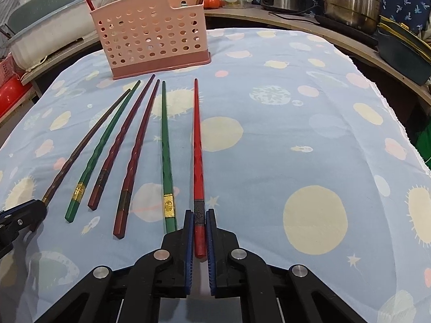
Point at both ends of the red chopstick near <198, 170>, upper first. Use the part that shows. <195, 78> and <201, 261>
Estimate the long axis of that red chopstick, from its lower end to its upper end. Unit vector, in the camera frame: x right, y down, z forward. [-0.09, -0.73, 0.68]
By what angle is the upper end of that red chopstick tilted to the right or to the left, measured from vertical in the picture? Left by 2 deg.
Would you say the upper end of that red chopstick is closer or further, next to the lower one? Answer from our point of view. Further.
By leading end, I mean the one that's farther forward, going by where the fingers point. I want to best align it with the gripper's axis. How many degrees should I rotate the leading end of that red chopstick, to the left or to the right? Turn it right by 2 deg.
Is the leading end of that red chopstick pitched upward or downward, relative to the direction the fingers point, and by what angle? Up by 34 deg.
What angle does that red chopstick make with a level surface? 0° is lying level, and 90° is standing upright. 3 deg.
